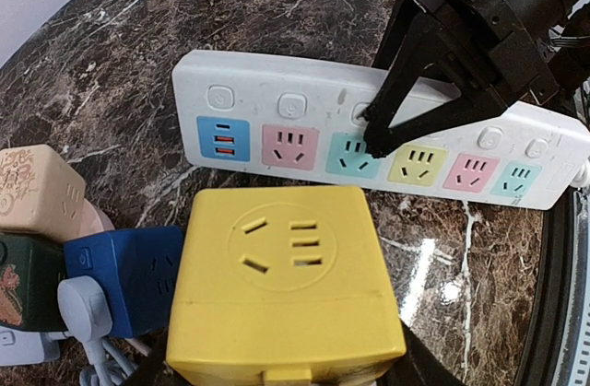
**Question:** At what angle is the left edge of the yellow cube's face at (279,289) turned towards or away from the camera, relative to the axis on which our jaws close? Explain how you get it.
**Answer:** Normal (right, down, forward): x=0.02, y=-0.73, z=-0.68
Line between the fingertips: x=1.00, y=-0.02, z=0.01
Result: 2 degrees towards the camera

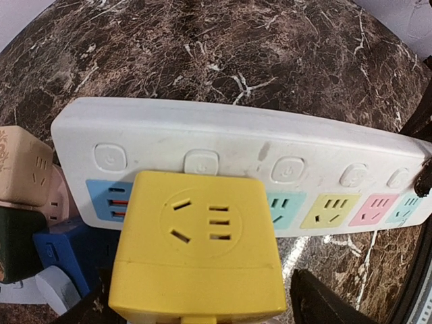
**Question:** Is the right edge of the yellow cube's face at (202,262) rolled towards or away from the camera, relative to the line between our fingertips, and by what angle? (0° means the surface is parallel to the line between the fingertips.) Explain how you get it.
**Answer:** Normal (right, down, forward): x=0.17, y=-0.74, z=-0.65
Line between the fingertips: x=1.00, y=-0.02, z=0.01
Result: 10 degrees away from the camera

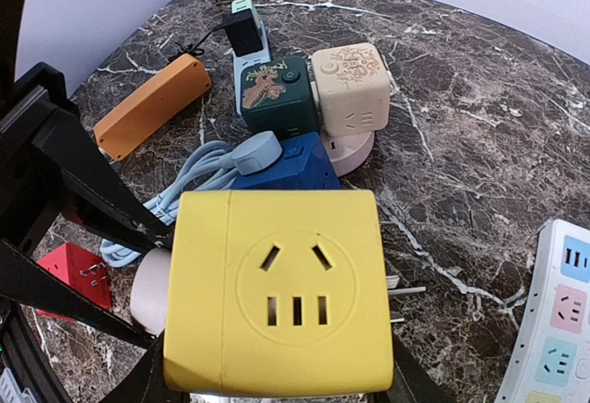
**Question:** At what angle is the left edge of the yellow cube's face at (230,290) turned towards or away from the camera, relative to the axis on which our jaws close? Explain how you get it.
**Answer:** Normal (right, down, forward): x=0.03, y=-0.42, z=-0.91
Line between the fingertips: x=1.00, y=-0.01, z=0.02
Result: 1 degree towards the camera

